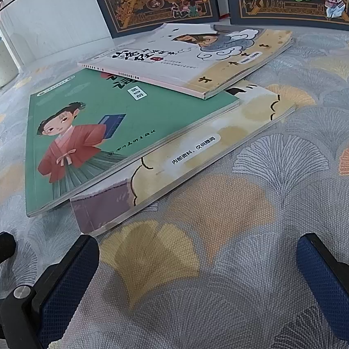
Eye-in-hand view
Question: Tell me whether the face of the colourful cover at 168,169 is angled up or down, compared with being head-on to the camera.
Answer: Up

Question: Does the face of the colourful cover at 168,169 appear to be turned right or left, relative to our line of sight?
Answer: Left

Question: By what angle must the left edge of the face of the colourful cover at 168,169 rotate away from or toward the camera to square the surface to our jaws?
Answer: Turn it 9 degrees toward the camera

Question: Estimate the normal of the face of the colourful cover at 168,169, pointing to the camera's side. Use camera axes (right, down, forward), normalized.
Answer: x=-0.21, y=-0.60, z=-0.77

